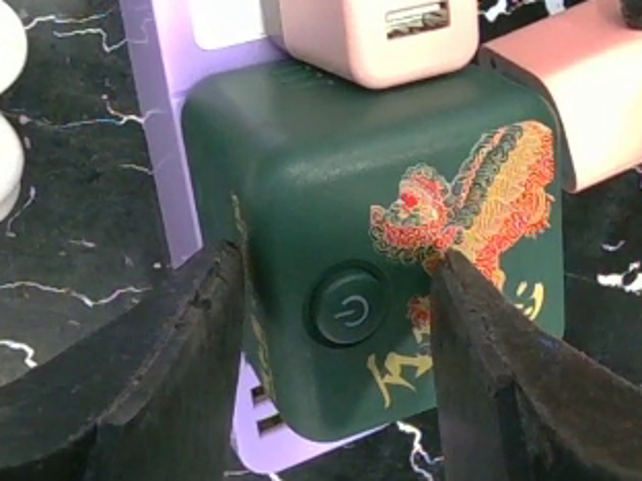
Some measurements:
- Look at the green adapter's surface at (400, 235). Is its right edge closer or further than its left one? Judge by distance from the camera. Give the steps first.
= Normal (right, down, forward): x=0.34, y=0.36, z=-0.87
Result: further
